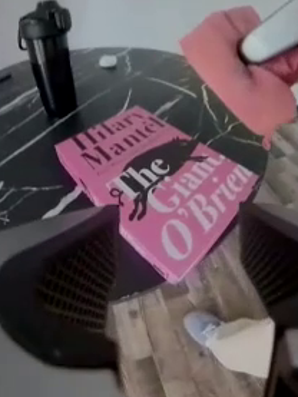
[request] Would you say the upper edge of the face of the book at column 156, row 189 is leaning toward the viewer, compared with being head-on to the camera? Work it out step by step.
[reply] Normal (right, down, forward): x=-0.04, y=-0.55, z=-0.84
Result: no
